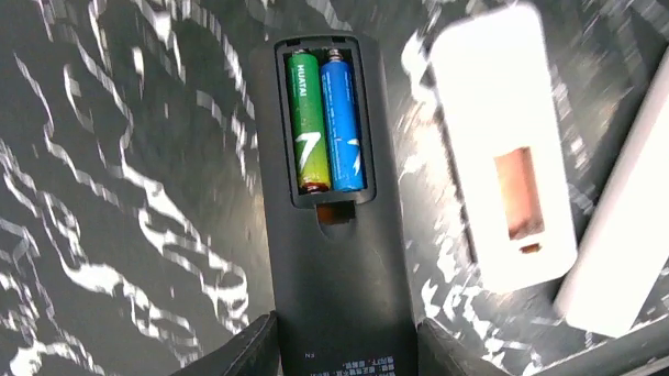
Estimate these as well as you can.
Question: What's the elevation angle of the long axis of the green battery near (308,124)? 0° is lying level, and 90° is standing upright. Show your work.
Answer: Ends: lower (314,191); upper (301,51)
Axis, upper to lower (right, down, forward): (0.09, 0.97, -0.22)
Up: (-0.06, 0.13, -0.99)
Result: 20 degrees

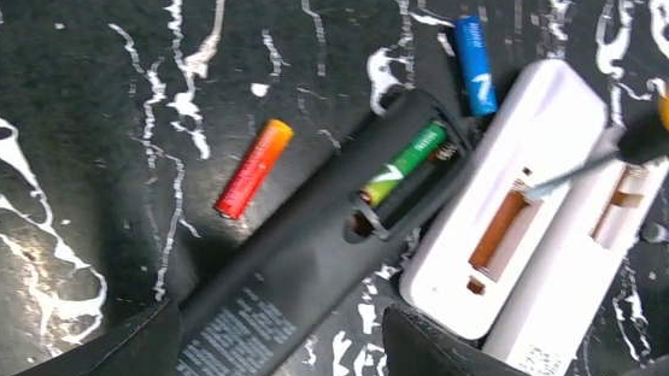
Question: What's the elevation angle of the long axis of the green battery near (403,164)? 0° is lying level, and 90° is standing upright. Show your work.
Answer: Ends: left (365,201); right (443,126)
Axis, right to left (right, down, forward): (-0.70, 0.66, -0.28)
Up: (0.38, -0.01, -0.92)
Result: 1 degree

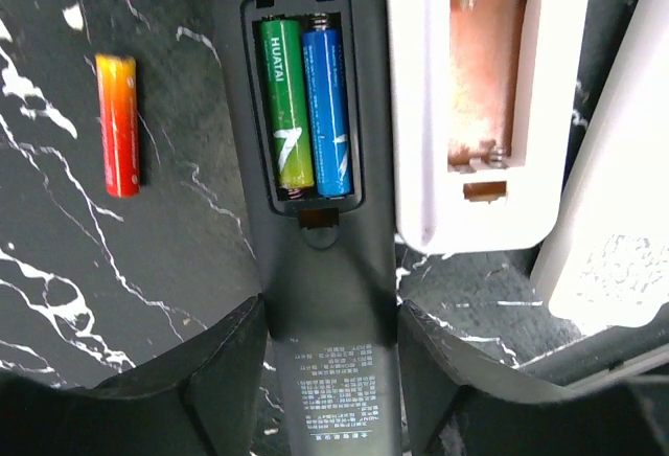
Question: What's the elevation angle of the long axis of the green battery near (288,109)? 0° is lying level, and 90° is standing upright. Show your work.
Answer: Ends: lower (295,189); upper (280,19)
Axis, upper to lower (right, down, forward): (0.05, 0.95, 0.32)
Up: (-0.07, 0.40, -0.92)
Result: 4 degrees

